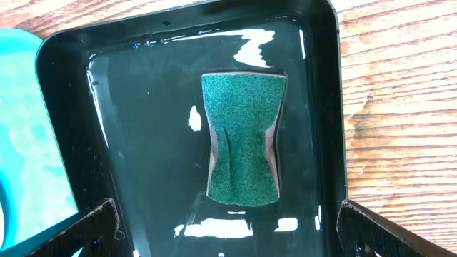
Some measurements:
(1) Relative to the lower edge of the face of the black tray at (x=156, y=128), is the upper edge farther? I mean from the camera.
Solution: no
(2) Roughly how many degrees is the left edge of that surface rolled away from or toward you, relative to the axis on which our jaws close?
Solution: away by 5 degrees
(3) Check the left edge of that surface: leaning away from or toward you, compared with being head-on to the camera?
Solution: away
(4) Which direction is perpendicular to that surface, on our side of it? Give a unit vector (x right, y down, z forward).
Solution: x=-0.09, y=0.21, z=-0.97
